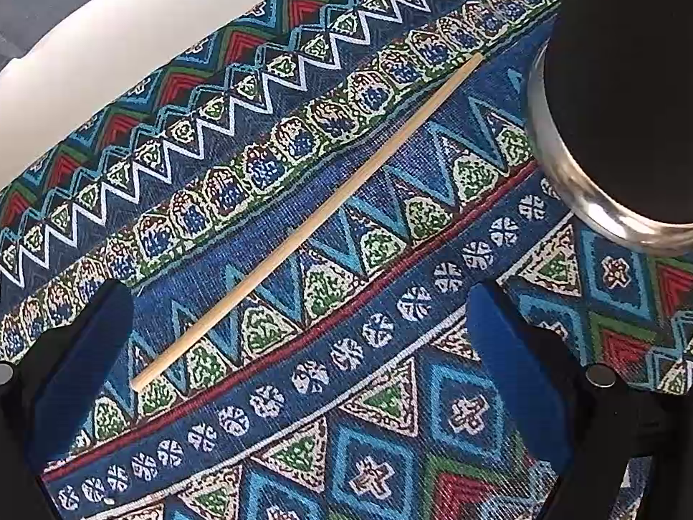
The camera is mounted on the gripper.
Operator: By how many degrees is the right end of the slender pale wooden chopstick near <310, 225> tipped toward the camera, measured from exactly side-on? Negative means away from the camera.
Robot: -8
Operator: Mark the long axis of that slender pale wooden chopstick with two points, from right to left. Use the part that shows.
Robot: <481, 53> and <132, 388>
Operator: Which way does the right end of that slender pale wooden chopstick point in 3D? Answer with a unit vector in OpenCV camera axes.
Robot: [0.70, -0.70, 0.11]
